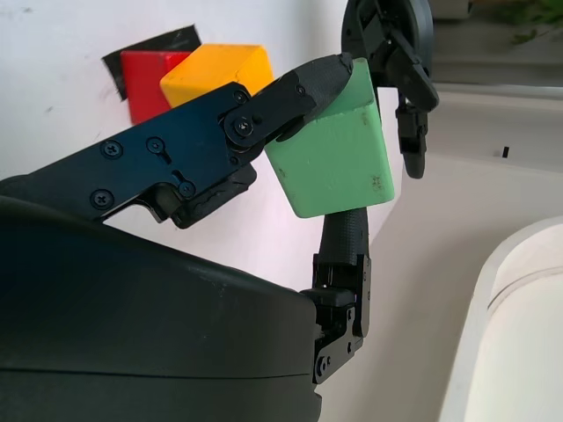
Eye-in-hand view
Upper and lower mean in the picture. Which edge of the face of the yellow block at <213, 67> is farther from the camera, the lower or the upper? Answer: upper
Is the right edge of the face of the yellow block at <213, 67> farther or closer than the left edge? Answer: closer
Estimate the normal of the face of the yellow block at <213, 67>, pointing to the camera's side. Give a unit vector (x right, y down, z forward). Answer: [-0.25, -0.60, -0.76]
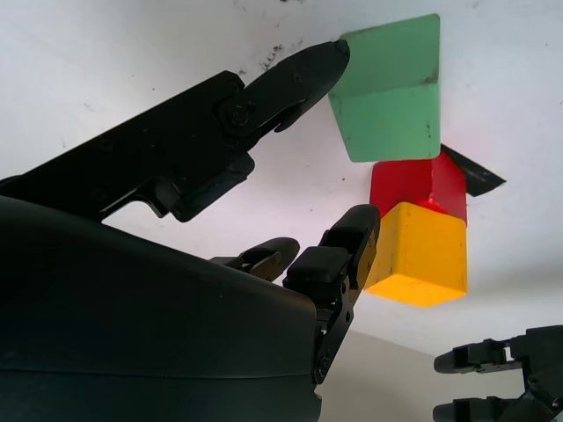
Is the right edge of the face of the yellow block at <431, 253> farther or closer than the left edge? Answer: farther
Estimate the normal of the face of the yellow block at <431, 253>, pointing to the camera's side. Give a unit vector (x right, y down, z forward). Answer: [0.18, -0.40, -0.90]
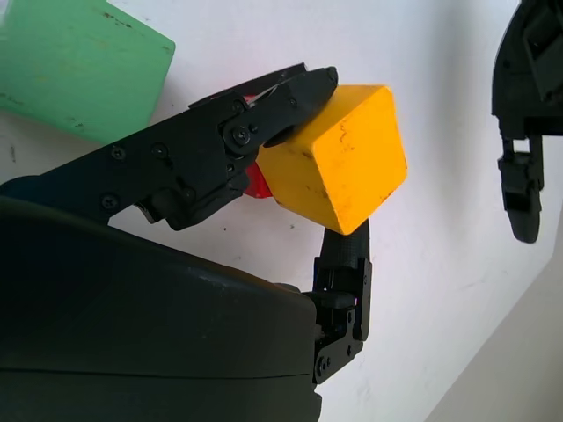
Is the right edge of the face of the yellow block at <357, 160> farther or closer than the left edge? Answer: farther
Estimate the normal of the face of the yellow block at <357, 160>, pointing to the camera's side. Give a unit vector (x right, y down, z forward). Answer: [0.66, 0.15, -0.73]
